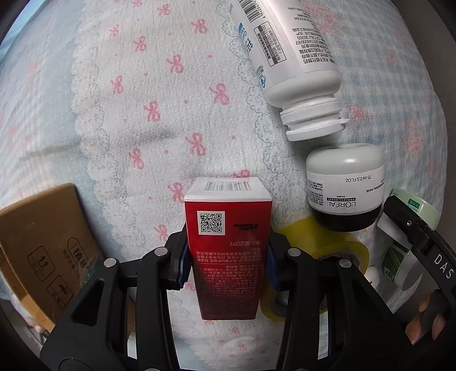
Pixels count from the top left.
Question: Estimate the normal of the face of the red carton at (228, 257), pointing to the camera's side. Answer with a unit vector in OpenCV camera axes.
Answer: x=0.02, y=0.28, z=-0.96

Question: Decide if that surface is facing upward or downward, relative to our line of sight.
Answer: Downward

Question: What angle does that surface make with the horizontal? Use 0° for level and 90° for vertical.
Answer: 2°

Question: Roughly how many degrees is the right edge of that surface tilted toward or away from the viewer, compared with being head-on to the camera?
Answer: Away from the viewer by 2°

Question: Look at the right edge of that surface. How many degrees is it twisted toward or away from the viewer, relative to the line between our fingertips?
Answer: Away from the viewer by 1°

